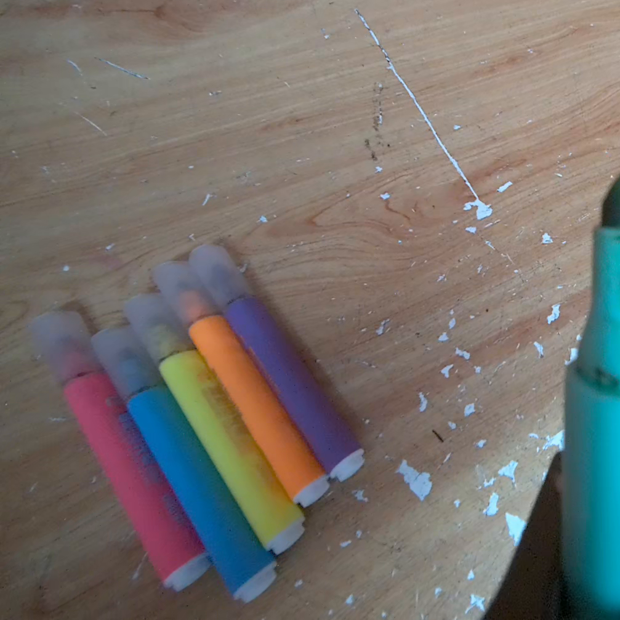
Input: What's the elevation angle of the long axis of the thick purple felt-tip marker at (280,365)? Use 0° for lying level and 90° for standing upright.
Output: 0 degrees.
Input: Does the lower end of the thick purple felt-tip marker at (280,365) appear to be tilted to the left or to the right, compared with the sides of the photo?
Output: To the right.
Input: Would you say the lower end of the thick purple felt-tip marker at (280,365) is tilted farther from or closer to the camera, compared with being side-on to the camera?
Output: Closer to the camera.
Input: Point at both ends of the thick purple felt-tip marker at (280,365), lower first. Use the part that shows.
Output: (353,473) and (199,246)
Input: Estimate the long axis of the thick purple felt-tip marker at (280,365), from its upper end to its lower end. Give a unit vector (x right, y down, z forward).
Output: [0.49, 0.75, -0.43]
